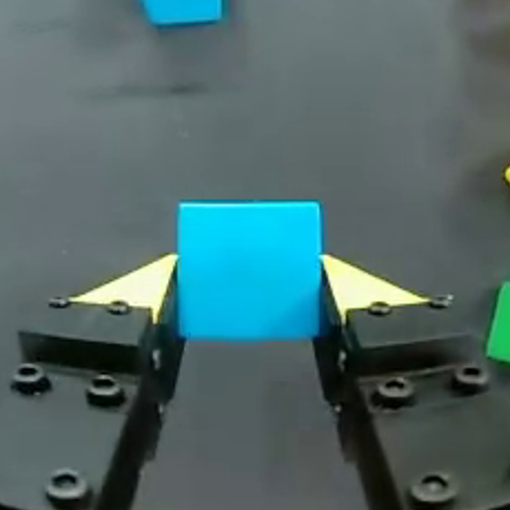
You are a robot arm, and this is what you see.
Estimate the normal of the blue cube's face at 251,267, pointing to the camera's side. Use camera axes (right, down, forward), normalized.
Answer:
[0.04, -0.04, -1.00]
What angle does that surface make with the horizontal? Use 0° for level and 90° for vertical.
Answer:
4°.
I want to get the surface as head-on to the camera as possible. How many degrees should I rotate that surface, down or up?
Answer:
Turn it 1° down.
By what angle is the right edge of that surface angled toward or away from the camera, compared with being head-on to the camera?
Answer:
2° away from the camera.
